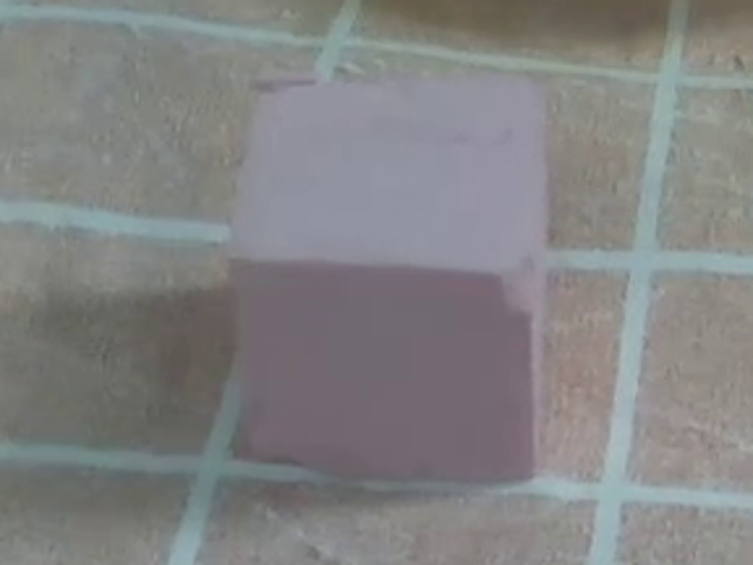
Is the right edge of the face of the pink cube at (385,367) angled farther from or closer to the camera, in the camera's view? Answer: Closer
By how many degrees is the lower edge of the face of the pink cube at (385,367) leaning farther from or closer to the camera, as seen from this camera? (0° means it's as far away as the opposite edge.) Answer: 46° farther
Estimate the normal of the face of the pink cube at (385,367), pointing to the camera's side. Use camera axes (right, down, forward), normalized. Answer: x=-0.15, y=0.69, z=-0.71
